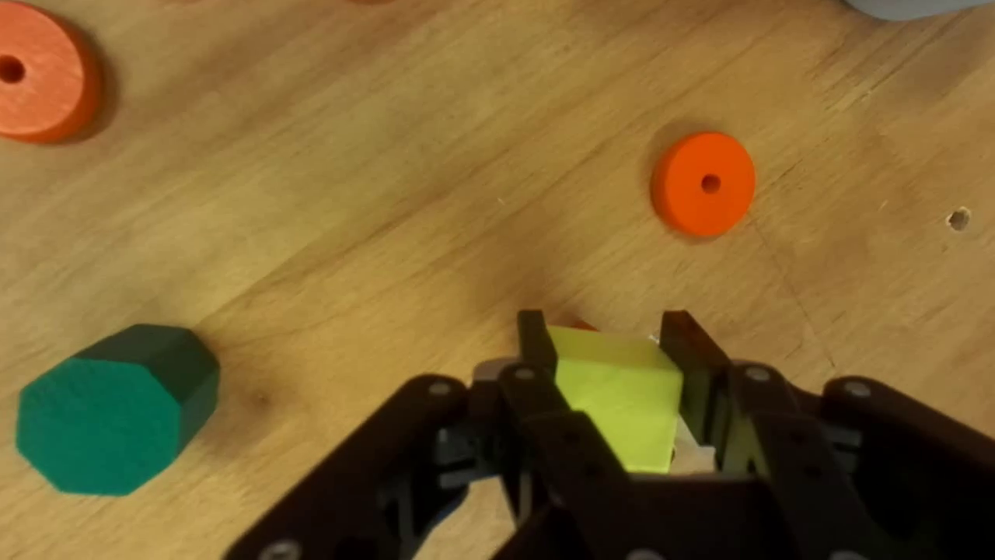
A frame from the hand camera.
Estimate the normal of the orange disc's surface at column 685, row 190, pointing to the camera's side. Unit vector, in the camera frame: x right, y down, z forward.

(0.20, 0.15, -0.97)

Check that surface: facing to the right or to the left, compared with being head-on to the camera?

Right

